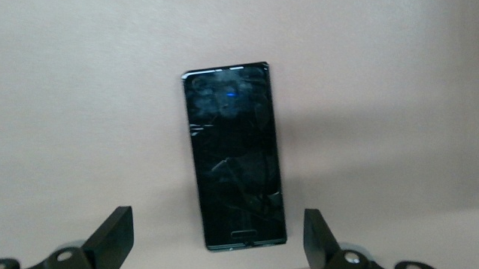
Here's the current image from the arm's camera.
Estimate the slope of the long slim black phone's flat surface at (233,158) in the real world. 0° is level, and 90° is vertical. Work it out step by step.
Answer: Normal (right, down, forward): x=0.03, y=0.20, z=-0.98
Up: x=0.03, y=0.19, z=-0.98
Result: 1 degree
